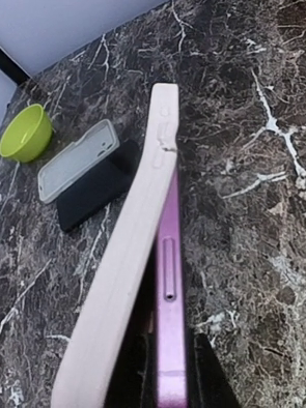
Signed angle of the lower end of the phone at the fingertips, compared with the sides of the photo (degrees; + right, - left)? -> 0
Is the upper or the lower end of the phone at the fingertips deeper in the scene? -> upper
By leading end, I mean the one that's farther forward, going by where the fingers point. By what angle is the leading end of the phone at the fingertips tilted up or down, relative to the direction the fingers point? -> 16° up
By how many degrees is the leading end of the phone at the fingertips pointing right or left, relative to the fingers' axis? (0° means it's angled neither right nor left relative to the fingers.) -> 0°
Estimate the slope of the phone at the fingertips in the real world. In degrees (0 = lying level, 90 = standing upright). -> 11°
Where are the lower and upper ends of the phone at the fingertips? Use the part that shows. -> (171, 407) and (169, 171)
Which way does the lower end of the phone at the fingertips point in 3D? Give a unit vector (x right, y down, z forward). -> (-0.03, 0.73, -0.68)
